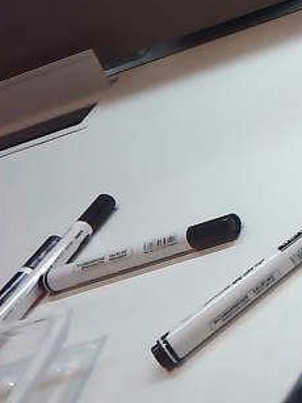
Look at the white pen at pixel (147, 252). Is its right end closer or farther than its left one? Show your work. Ends: right (241, 223); left (41, 284)
Axis, left to right (right, down, forward): [0.82, -0.25, -0.52]
Result: closer
